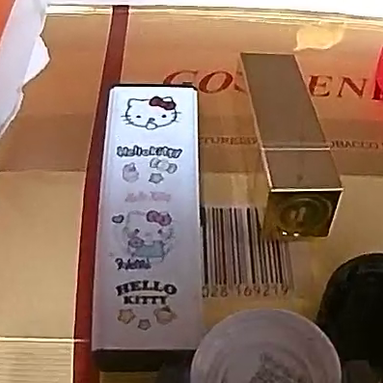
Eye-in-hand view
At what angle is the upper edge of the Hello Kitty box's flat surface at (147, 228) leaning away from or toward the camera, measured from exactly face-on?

31 degrees away from the camera

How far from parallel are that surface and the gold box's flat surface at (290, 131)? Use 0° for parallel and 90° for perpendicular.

9 degrees

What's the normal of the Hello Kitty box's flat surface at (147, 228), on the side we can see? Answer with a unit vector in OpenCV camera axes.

(0.05, -0.57, -0.82)

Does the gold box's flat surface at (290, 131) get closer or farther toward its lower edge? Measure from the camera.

closer

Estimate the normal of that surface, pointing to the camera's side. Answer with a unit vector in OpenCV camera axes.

(0.01, -0.69, -0.72)

